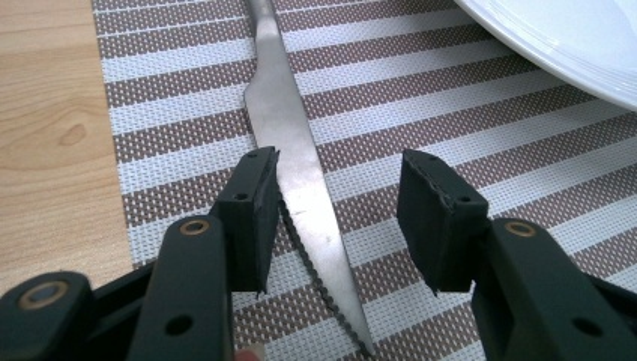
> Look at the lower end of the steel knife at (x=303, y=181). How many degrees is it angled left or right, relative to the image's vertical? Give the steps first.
Ends: lower (x=362, y=357); upper (x=244, y=2)
Result: 18° right
